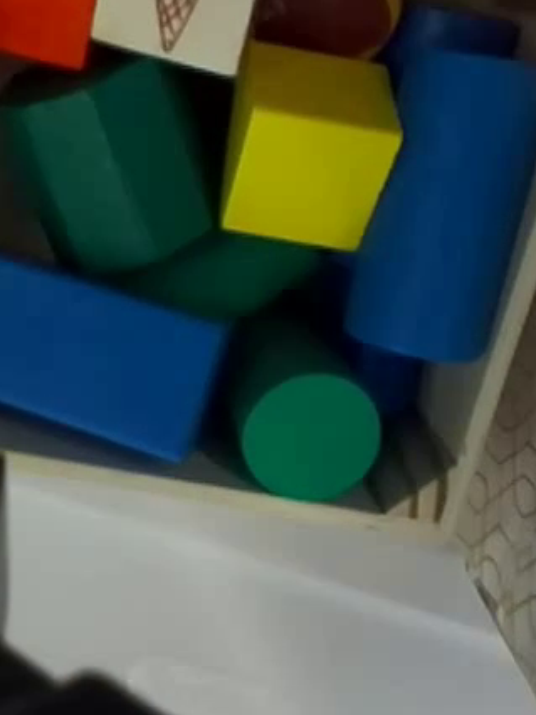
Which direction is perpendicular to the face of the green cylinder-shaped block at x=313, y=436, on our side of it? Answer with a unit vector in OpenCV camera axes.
[0.17, 0.39, -0.90]
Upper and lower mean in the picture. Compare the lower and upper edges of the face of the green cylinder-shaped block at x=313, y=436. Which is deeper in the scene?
lower
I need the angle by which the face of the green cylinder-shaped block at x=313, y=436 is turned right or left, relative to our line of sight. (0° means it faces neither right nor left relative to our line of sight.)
13 deg right
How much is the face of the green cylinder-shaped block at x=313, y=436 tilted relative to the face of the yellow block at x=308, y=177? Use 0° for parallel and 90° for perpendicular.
14 deg
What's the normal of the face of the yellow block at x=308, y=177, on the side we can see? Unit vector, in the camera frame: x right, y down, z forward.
[0.12, 0.60, -0.79]
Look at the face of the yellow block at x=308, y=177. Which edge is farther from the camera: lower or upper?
lower
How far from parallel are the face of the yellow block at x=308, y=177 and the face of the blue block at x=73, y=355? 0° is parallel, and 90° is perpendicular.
25 deg
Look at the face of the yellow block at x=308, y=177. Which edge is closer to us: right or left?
left
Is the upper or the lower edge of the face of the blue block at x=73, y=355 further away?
lower
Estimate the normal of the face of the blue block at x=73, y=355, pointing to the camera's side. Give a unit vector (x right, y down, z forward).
[0.13, 0.21, -0.97]
